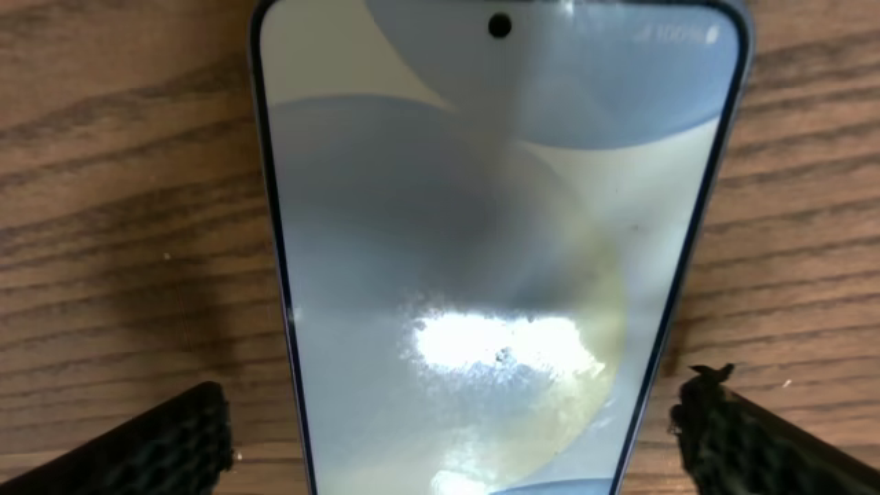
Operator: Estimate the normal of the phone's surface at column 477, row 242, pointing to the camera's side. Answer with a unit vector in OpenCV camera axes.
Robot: x=0.00, y=0.44, z=-0.90
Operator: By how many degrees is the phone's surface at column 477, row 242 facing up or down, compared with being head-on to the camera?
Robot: Down by 26 deg.
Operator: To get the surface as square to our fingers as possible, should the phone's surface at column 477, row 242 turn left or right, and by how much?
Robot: 0 deg.
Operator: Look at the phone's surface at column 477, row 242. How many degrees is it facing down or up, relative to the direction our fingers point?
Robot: 0 deg.
